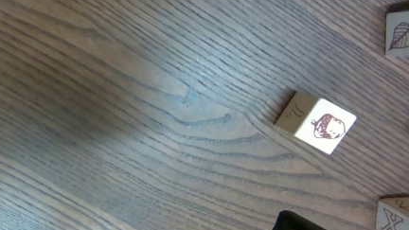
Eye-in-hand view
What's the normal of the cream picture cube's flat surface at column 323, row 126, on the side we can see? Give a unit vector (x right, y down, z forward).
[0.23, 0.23, -0.95]
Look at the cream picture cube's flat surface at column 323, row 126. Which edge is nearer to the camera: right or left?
the left edge
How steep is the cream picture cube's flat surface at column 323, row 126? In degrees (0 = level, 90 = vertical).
3 degrees
